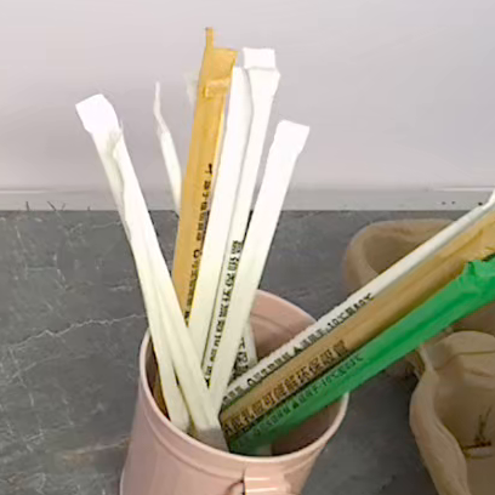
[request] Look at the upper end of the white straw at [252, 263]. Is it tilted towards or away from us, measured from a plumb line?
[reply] Away from us.
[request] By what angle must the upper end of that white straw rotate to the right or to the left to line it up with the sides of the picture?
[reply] Turn it to the left by 15 degrees.
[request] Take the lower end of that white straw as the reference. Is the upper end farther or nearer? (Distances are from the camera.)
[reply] Nearer.
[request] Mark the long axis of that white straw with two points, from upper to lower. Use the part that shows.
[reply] [291, 121] and [215, 400]
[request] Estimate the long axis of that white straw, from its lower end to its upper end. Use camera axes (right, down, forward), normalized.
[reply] (0.26, -0.94, -0.23)
